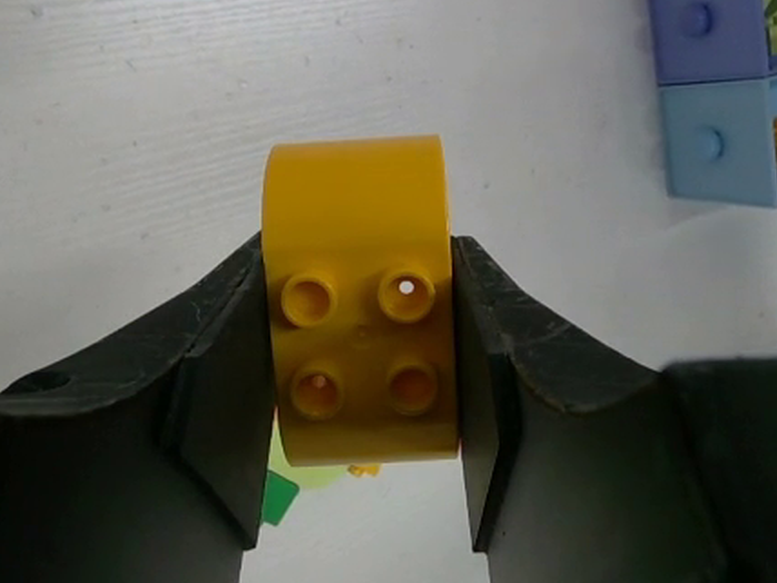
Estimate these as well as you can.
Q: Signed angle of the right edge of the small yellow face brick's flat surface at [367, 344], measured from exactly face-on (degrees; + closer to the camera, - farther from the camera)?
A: 5
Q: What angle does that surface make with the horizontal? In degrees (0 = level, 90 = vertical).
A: 31°.
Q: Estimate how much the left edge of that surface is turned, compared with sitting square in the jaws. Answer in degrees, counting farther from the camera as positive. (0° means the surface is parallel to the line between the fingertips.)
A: 2
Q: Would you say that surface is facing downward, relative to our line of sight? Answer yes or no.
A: Yes.
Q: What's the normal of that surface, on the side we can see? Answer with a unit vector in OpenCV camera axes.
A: (-0.05, 0.23, -0.97)
